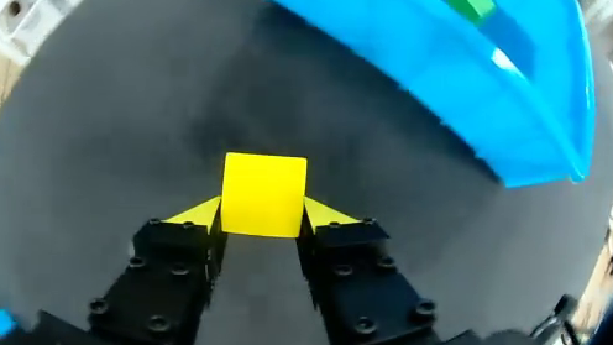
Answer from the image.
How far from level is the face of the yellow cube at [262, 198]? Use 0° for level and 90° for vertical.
6 degrees

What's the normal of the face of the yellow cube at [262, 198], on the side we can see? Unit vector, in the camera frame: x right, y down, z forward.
(0.08, 0.03, -1.00)

